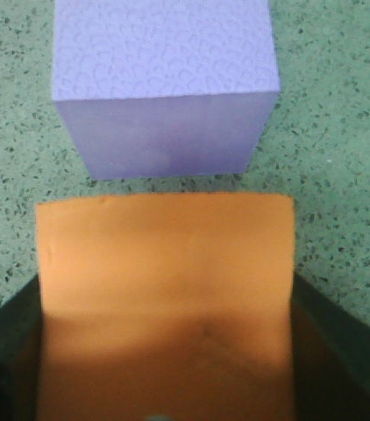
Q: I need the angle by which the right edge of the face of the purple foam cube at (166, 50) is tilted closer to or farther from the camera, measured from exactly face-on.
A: Closer by 3 degrees.
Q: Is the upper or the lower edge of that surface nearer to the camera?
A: Lower.
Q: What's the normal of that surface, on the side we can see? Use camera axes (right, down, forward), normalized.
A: x=0.01, y=-0.29, z=-0.96
